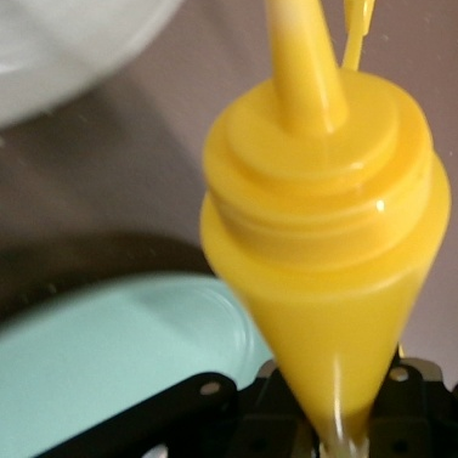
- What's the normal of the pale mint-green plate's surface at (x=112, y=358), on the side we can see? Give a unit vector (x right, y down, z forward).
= x=0.43, y=0.57, z=-0.71
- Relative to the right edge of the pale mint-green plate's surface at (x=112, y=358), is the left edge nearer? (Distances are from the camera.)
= yes
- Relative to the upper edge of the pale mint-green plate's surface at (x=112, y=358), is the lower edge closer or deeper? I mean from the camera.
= deeper
